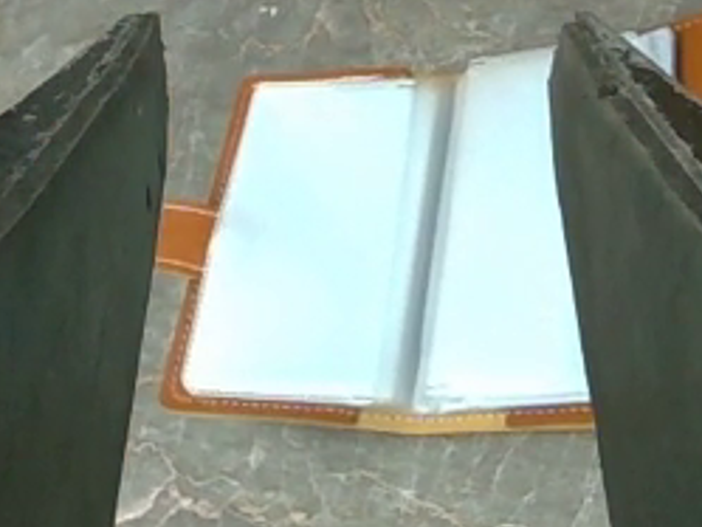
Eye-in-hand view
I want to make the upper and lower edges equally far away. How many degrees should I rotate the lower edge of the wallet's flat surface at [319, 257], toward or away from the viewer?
turn it 25° away from the viewer
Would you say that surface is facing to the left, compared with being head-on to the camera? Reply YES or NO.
YES
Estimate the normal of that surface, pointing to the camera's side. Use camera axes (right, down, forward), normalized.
(-0.26, -0.40, -0.88)
